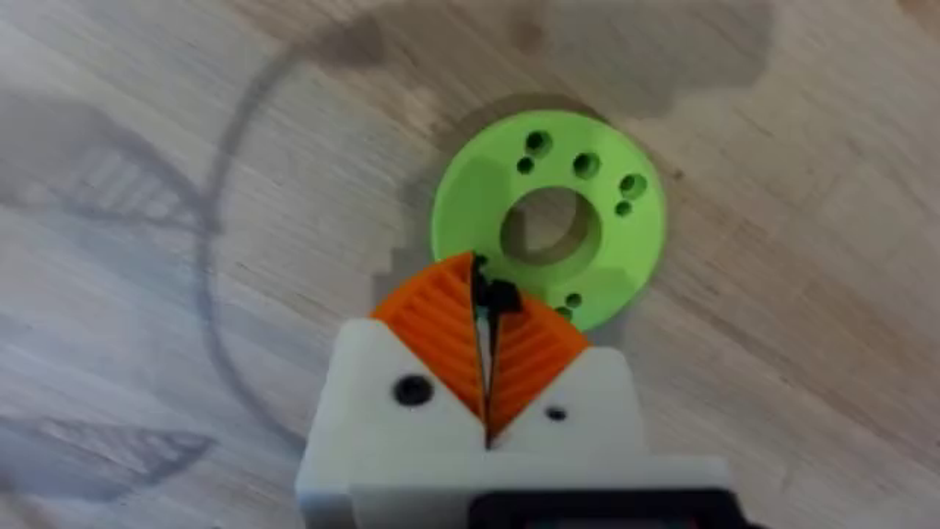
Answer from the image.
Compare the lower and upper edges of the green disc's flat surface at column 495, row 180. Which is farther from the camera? The lower edge
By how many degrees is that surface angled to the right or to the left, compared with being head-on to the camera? 5° to the right
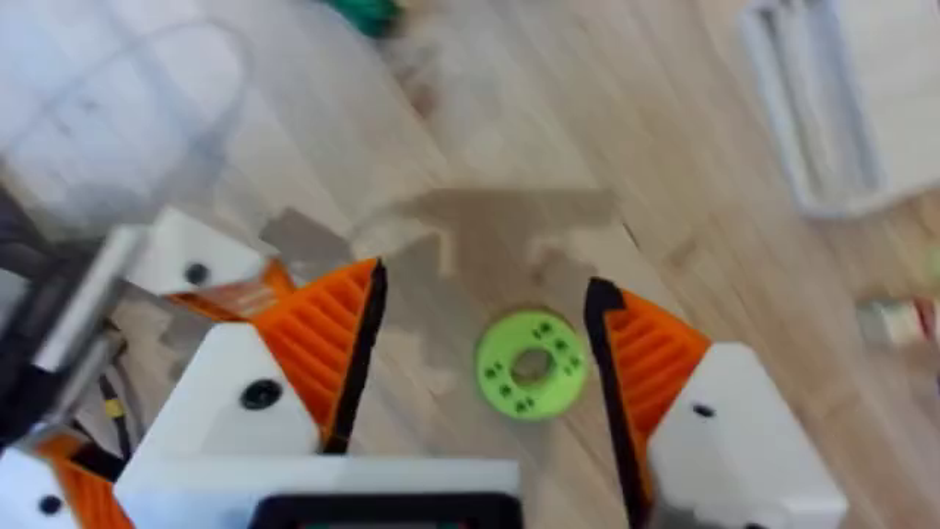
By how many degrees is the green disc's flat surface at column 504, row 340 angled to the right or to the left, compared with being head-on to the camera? 7° to the right
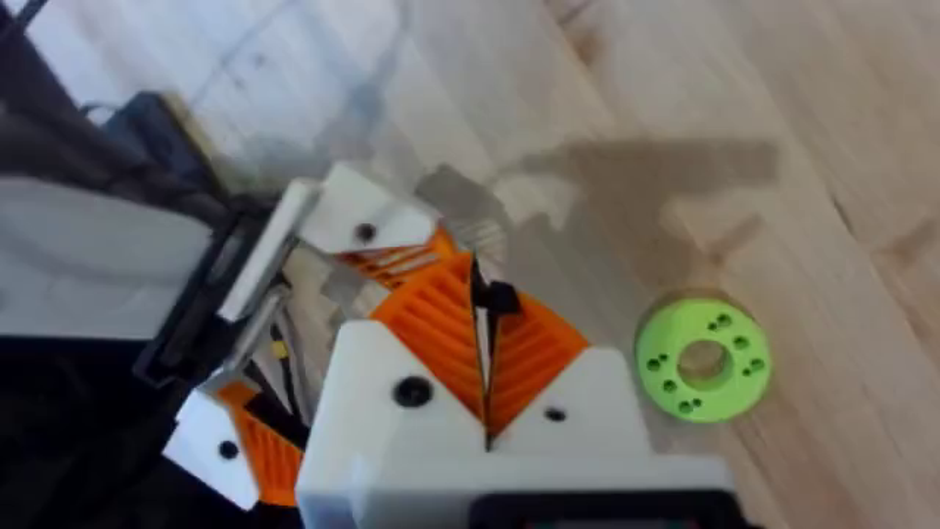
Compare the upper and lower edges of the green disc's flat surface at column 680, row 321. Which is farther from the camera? The lower edge
